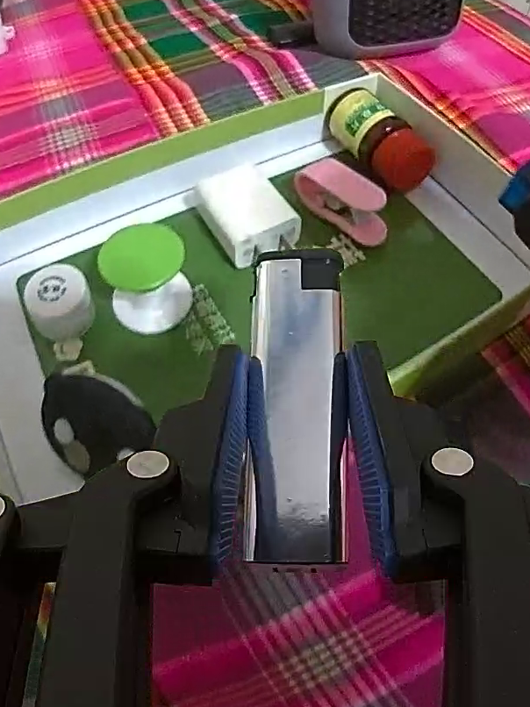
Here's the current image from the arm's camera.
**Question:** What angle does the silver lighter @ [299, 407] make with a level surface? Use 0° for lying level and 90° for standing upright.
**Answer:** 7 degrees

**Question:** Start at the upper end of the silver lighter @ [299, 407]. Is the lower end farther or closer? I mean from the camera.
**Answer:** closer

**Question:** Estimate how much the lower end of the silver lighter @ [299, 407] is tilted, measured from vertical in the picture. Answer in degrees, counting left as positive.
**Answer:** 1

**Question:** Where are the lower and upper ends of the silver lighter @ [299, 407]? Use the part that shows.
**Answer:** [296, 564] and [300, 249]

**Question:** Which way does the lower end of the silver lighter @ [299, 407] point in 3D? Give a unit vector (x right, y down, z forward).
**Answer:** (-0.04, 0.93, -0.38)

